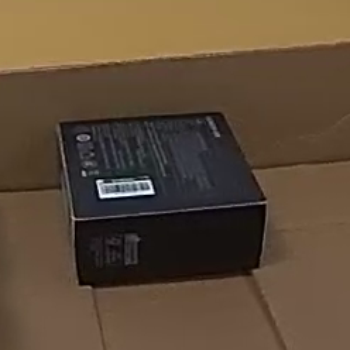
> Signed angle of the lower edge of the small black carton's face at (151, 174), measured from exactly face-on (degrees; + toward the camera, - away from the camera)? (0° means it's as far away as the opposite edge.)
56
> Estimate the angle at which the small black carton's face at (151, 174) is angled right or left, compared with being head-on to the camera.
right by 3 degrees
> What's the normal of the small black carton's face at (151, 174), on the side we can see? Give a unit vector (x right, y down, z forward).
x=0.04, y=-0.83, z=-0.55
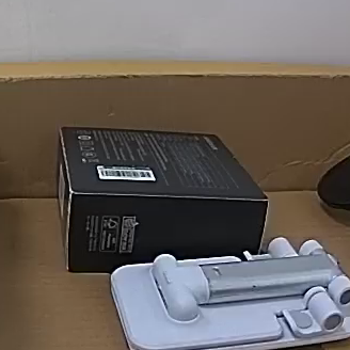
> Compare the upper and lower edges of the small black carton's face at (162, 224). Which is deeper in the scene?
the lower edge
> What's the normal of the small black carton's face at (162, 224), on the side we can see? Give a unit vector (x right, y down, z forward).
x=0.20, y=0.38, z=-0.90
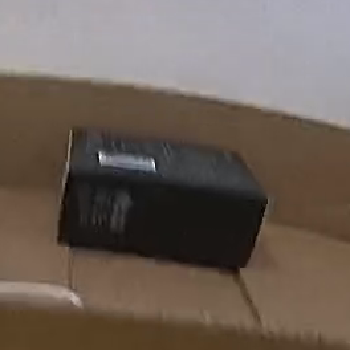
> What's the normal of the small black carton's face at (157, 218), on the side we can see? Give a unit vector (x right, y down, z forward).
x=0.12, y=0.16, z=-0.98
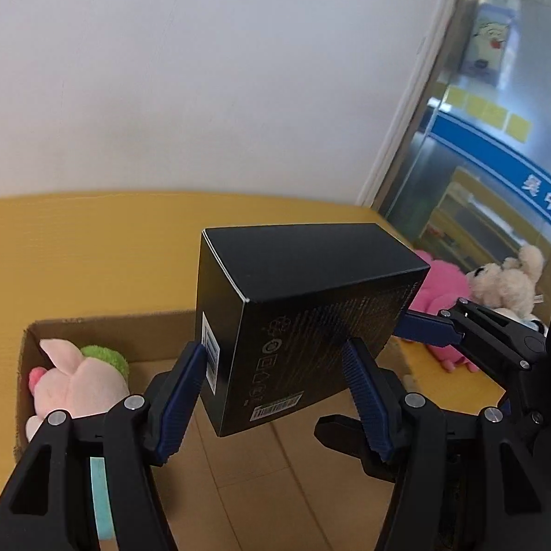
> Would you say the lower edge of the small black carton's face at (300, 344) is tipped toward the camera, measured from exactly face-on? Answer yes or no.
no
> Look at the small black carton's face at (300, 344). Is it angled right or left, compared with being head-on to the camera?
right
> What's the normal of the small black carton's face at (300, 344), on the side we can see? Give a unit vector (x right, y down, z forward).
x=0.43, y=0.56, z=-0.71
